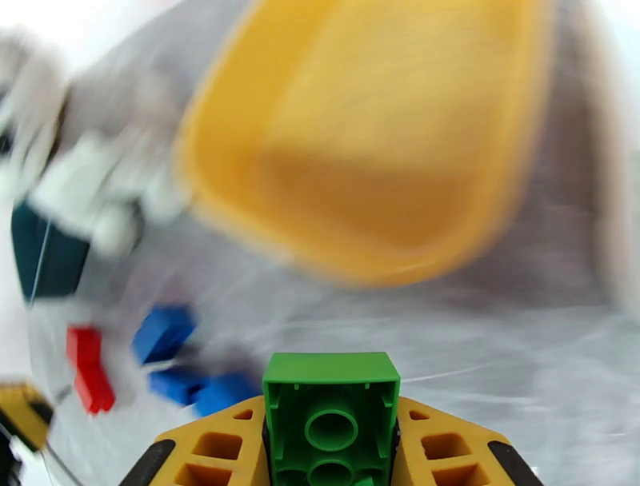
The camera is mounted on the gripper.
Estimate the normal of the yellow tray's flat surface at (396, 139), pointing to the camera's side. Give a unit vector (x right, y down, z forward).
[-0.39, -0.13, -0.91]

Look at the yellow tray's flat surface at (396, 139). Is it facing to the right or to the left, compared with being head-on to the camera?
To the left

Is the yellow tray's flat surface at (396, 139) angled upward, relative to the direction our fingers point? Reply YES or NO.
YES

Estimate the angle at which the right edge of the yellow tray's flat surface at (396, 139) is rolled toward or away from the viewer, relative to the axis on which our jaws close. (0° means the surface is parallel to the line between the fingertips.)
Toward the viewer by 21°

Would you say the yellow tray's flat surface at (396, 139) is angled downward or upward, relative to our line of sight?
Upward

